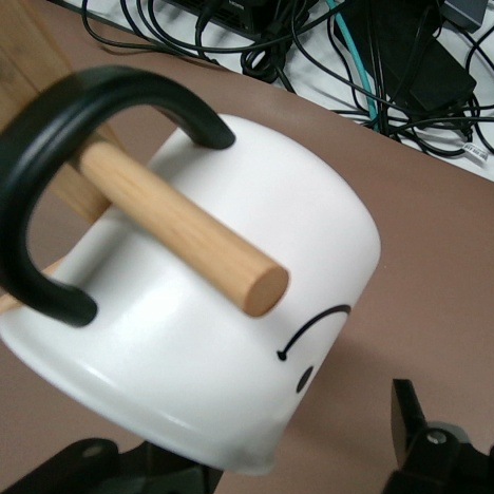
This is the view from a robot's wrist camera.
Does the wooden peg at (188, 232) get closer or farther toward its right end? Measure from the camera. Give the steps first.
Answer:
Ends: right (276, 303); left (84, 148)
Axis, left to right (right, down, forward): x=0.62, y=0.47, z=-0.62
Result: Closer.
